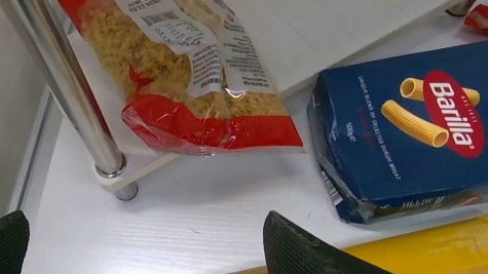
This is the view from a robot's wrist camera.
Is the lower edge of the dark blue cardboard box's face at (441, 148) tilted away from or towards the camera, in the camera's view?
Towards
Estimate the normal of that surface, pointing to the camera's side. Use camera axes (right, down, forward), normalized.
x=-0.02, y=-0.44, z=-0.90
